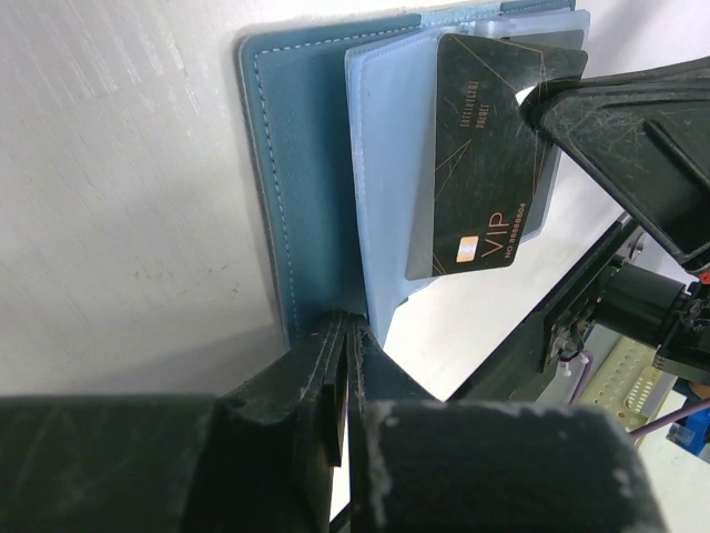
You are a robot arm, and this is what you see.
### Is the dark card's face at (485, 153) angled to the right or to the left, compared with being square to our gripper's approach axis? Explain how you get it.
Normal (right, down, forward): x=0.50, y=0.43, z=-0.75
Fingers: x=0.02, y=-0.77, z=0.64
Result: Right

